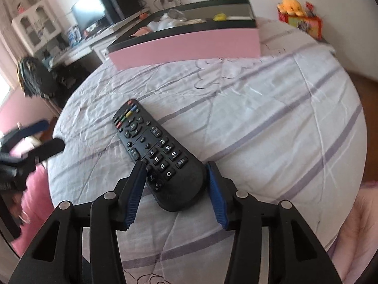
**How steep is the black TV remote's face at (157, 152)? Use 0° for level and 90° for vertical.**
7°

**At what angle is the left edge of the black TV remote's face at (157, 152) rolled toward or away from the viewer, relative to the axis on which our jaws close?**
away from the viewer by 26°

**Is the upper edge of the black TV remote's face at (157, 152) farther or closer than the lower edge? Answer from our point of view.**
farther

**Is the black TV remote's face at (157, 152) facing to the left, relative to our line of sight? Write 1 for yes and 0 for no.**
1

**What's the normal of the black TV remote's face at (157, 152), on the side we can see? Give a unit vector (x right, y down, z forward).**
[-0.36, -0.46, -0.82]

